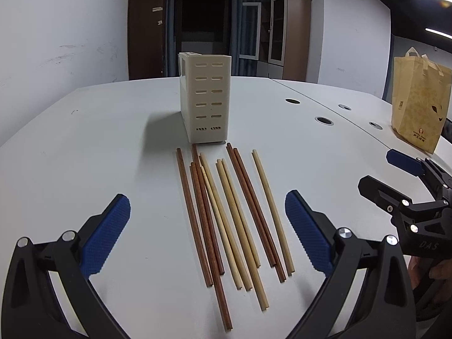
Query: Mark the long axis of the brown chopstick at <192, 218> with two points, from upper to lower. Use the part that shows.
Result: <178, 148> and <210, 286>
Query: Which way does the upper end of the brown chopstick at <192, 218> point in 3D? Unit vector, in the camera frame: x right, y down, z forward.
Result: (-0.30, -0.59, 0.75)
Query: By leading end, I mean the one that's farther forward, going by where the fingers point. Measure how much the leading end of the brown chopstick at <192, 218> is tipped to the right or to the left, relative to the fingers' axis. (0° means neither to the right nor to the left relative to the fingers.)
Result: 13° left
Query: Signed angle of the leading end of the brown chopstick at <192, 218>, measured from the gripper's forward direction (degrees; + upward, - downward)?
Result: 14
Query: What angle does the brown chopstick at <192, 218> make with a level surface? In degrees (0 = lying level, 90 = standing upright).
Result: 0°
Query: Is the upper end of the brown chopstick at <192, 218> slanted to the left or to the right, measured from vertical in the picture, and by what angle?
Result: 13° left
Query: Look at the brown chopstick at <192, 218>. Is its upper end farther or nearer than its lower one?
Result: farther
